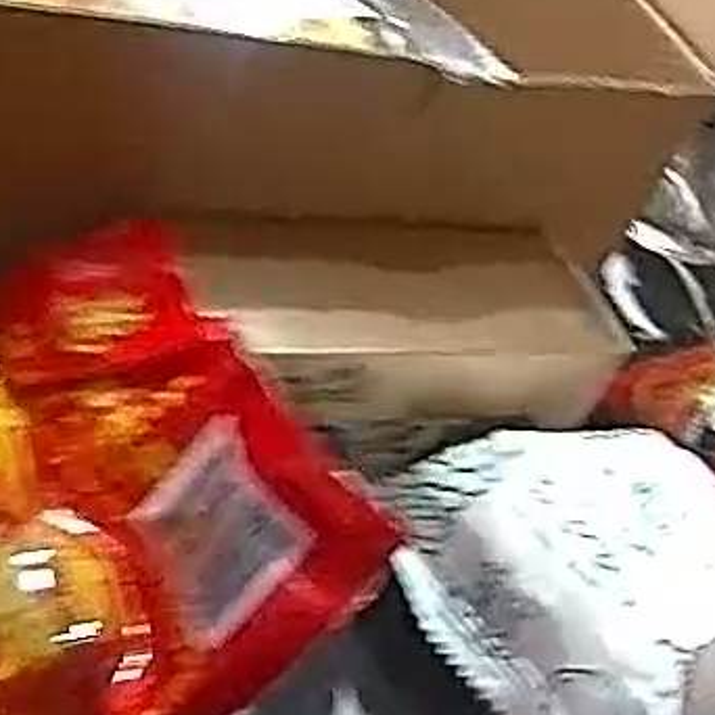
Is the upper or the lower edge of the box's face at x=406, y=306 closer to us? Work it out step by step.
Normal (right, down, forward): (0.43, -0.66, -0.62)
Result: Lower.
